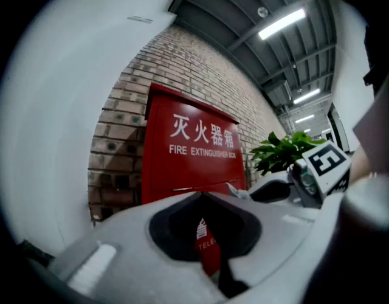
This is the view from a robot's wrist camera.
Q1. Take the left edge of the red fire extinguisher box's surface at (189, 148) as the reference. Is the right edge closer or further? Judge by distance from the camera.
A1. further

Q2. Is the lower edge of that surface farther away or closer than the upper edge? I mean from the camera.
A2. closer

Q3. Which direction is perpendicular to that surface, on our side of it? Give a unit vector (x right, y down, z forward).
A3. [0.52, -0.19, -0.83]

